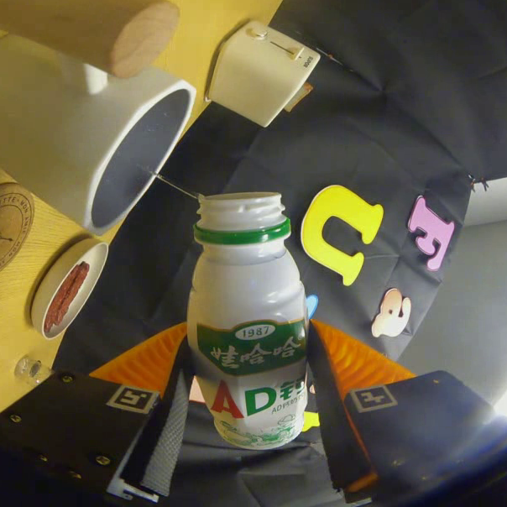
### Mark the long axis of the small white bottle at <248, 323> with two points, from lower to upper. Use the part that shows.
<258, 448> and <241, 193>

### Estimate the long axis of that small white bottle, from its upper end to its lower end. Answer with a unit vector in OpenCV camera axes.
x=0.04, y=0.99, z=0.12

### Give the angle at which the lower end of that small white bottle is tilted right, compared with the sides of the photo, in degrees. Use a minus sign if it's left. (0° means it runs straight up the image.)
4

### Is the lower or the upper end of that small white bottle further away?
The lower end.

